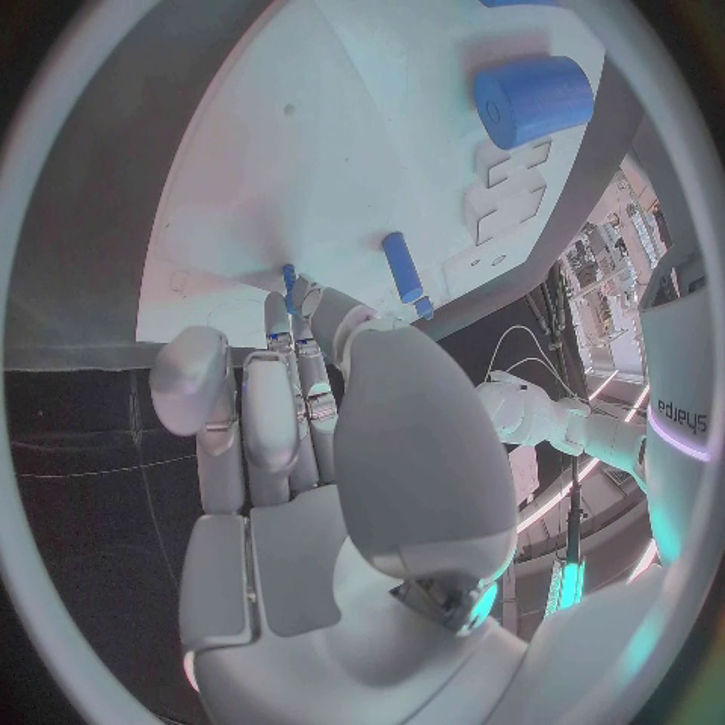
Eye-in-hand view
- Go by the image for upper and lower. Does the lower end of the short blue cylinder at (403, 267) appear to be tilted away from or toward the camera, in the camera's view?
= Toward the camera
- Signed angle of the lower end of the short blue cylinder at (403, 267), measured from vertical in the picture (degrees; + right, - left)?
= 20
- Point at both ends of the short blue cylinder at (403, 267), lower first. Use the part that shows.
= (414, 301) and (390, 234)
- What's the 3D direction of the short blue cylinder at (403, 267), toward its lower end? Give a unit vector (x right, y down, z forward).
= (0.29, 0.94, -0.21)
